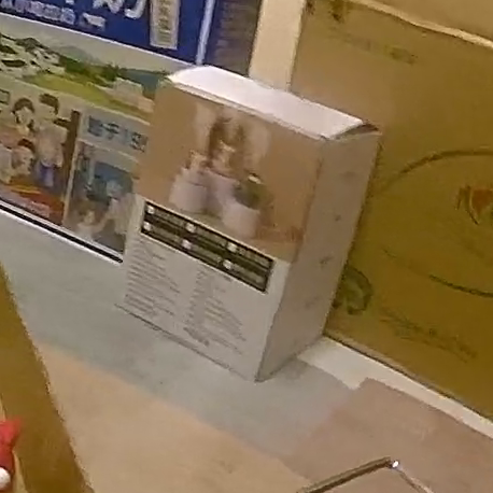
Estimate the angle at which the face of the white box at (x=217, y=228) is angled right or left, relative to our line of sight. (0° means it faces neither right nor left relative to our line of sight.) 28° left
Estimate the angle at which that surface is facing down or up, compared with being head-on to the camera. 11° down
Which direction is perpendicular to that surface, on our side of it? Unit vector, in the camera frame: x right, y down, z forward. [-0.43, 0.19, -0.88]
